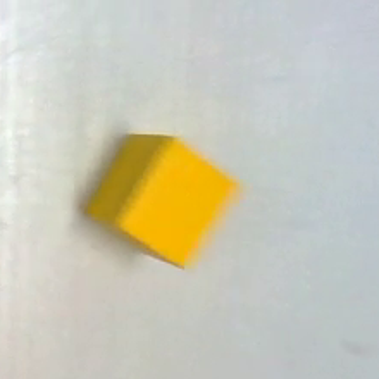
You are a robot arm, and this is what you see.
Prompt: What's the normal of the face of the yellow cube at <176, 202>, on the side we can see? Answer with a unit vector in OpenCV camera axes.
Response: [0.47, 0.10, -0.88]

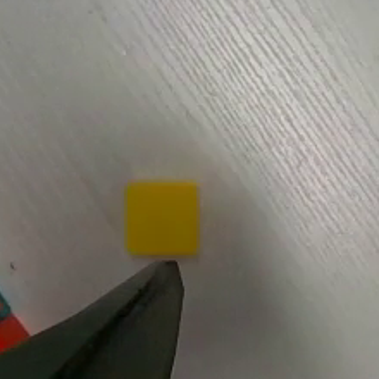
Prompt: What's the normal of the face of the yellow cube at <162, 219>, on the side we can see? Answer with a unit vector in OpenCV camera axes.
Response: [-0.04, 0.07, -1.00]

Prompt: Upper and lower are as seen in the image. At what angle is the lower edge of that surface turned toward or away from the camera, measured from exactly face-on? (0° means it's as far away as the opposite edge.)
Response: 7 degrees away from the camera

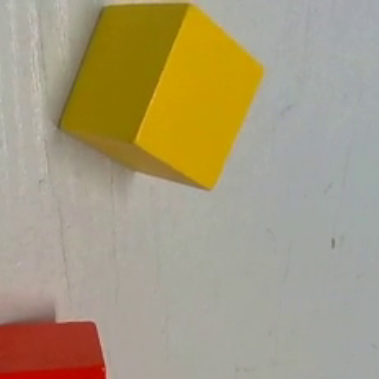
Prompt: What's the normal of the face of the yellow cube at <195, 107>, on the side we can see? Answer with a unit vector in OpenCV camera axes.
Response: [0.68, 0.19, -0.71]

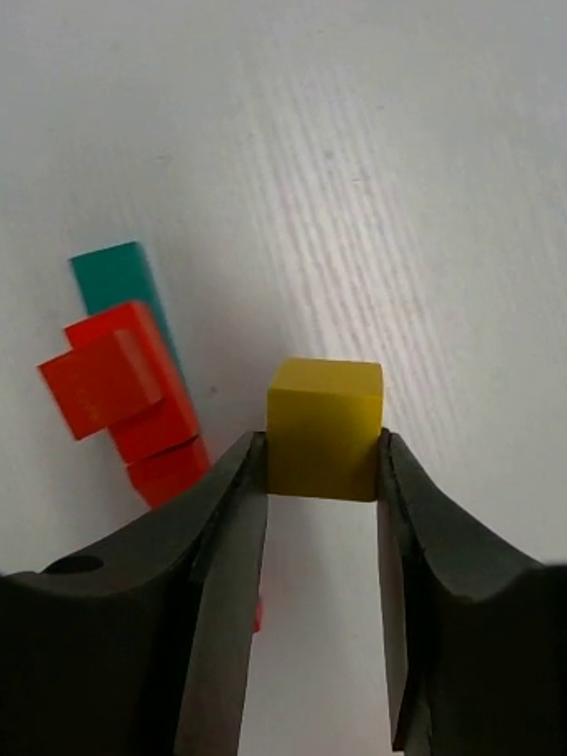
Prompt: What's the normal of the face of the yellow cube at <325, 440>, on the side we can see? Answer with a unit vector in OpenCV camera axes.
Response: [-0.14, 0.26, -0.96]

